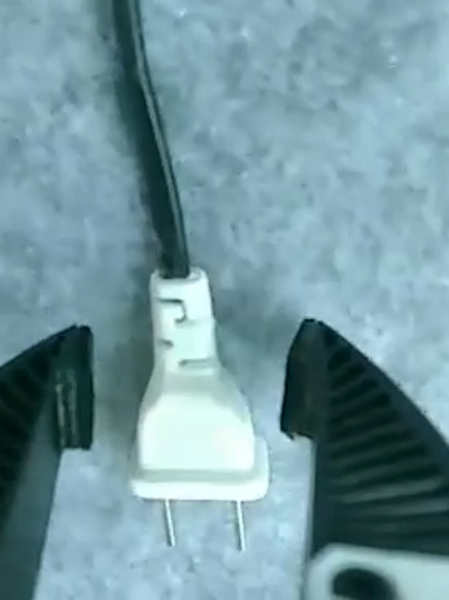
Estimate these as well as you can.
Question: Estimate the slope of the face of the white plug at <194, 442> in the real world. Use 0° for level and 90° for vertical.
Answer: 15°

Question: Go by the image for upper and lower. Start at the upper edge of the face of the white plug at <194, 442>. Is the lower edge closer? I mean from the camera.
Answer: nope

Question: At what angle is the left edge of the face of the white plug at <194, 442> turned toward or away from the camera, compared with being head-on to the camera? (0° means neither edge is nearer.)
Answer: 0°

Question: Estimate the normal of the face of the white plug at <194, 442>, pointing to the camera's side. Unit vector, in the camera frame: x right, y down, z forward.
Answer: (0.03, 0.32, -0.95)

